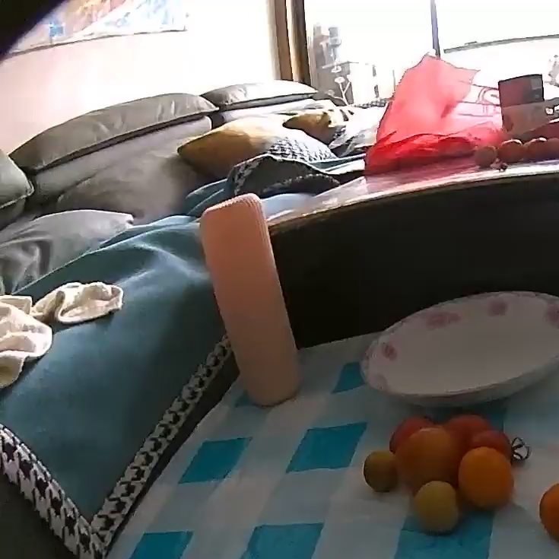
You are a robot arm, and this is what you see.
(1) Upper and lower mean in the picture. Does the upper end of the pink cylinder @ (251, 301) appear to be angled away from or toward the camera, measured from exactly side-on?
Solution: Toward.
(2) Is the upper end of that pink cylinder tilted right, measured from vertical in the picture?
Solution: No.
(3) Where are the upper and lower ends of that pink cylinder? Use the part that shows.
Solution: (228, 200) and (281, 402)
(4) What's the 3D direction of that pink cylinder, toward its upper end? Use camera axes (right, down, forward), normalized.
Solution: [-0.27, -0.94, -0.22]
